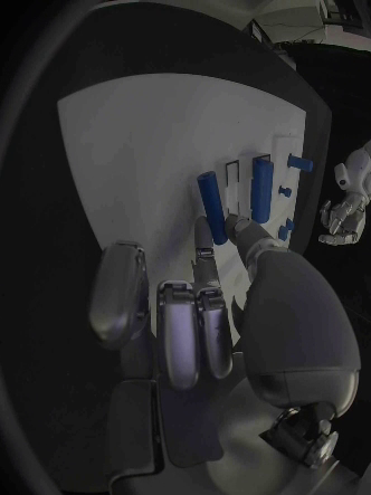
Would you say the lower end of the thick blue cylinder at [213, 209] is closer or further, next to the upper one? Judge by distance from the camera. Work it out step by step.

Ends: lower [221, 244]; upper [206, 172]
Axis, upper to lower (right, down, forward): [0.34, 0.78, 0.52]
Result: Further

